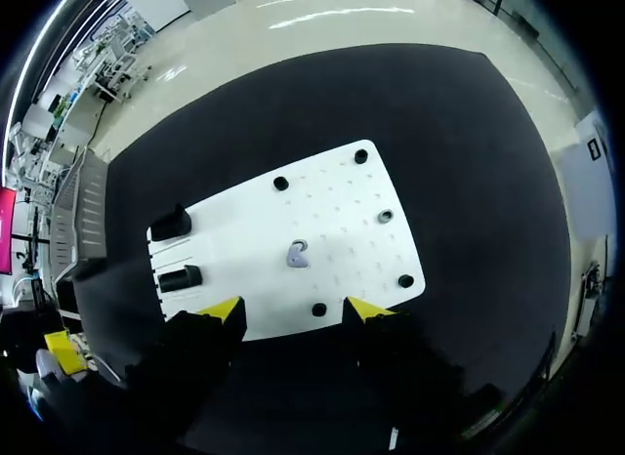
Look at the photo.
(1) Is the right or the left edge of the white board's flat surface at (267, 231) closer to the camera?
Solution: right
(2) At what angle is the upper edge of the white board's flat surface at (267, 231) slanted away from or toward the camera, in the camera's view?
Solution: away by 8 degrees
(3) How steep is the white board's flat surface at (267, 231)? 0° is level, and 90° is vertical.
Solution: 0 degrees
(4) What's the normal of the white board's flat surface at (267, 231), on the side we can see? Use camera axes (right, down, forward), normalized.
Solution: [-0.12, -0.15, -0.98]
